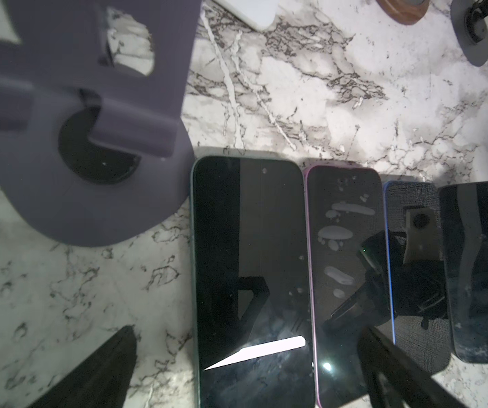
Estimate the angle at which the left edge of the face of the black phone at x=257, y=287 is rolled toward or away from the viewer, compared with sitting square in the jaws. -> Toward the viewer by 22 degrees
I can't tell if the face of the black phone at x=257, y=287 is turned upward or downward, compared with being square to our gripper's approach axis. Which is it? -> Upward
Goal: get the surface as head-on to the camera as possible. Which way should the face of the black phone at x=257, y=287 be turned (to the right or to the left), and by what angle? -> Turn it to the left by 26 degrees
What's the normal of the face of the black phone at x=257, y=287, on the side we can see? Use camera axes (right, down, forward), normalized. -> (0.37, -0.10, -0.92)
